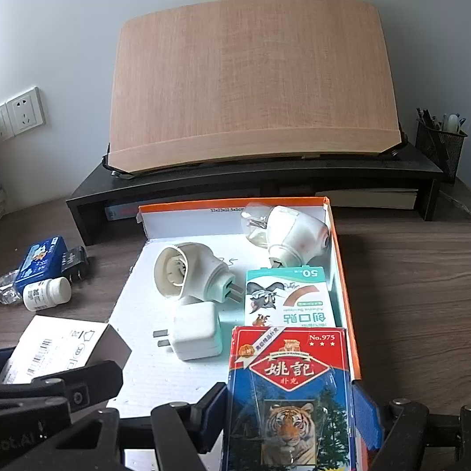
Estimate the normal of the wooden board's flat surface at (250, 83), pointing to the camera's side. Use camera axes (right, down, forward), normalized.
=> [-0.10, 0.00, -1.00]
